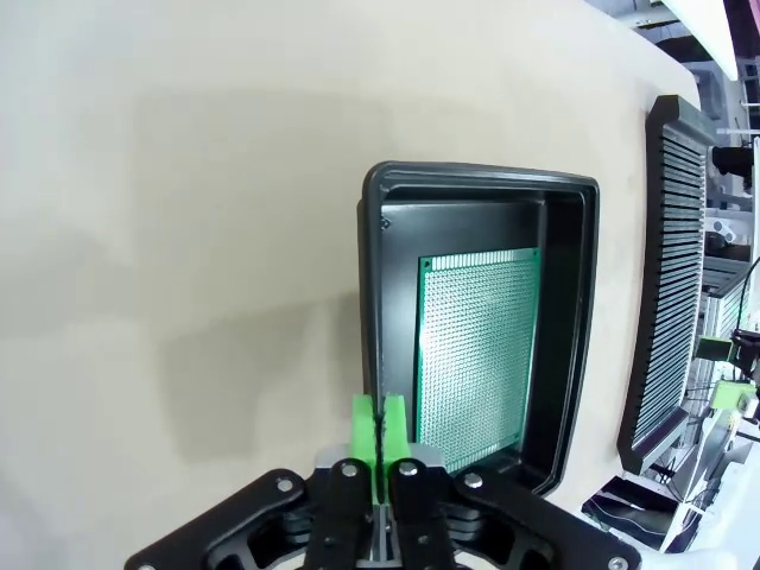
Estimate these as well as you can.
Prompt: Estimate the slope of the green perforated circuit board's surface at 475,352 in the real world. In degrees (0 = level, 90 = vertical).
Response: 5°

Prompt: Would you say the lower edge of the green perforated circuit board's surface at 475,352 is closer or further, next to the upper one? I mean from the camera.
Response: further

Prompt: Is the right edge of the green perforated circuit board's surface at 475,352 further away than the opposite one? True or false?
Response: true

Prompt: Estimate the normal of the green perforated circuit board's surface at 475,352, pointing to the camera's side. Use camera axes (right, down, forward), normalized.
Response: [0.45, 0.21, -0.87]

